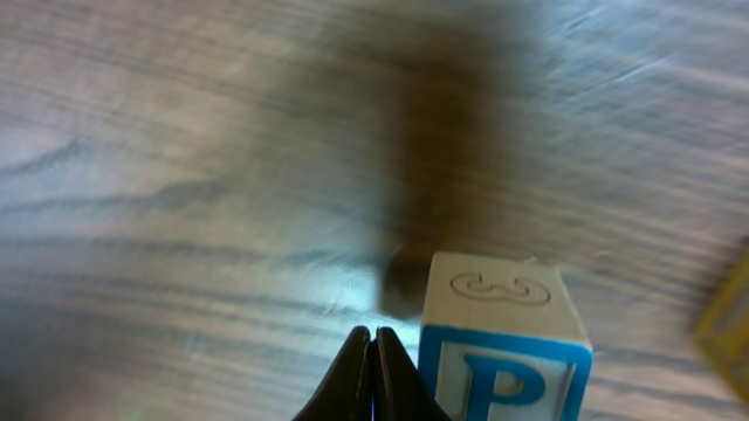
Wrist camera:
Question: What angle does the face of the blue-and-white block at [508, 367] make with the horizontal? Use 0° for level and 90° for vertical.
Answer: 6 degrees

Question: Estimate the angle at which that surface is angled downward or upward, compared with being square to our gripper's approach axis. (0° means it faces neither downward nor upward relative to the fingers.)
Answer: 8 degrees upward

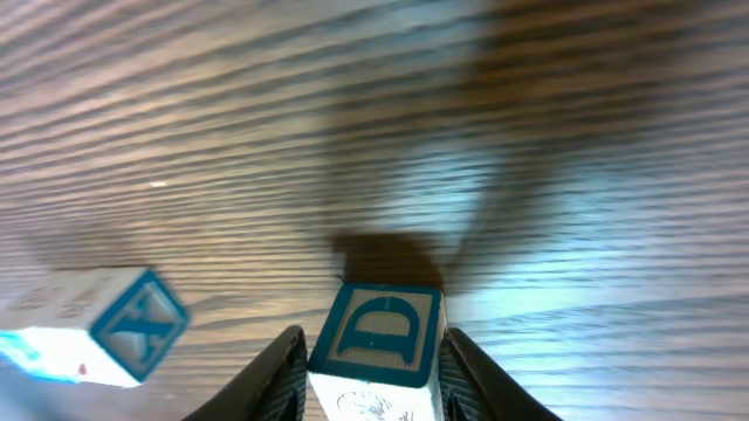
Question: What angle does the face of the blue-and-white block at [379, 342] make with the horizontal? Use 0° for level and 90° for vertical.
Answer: 86 degrees

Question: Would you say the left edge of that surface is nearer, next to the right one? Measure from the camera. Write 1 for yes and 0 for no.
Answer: 0

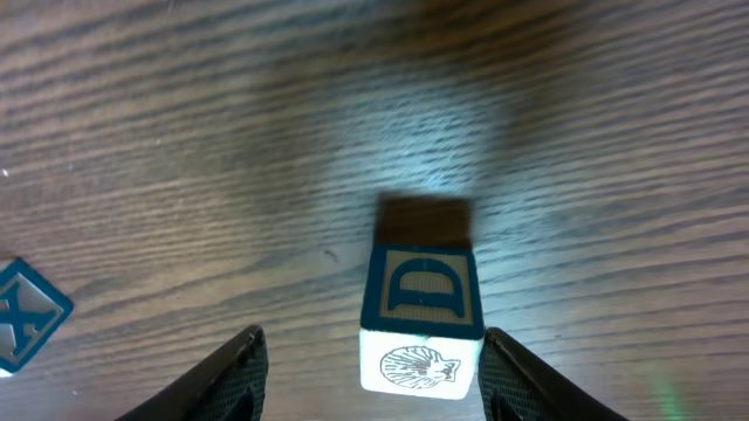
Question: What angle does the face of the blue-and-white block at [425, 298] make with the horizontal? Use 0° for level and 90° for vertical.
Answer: 87 degrees

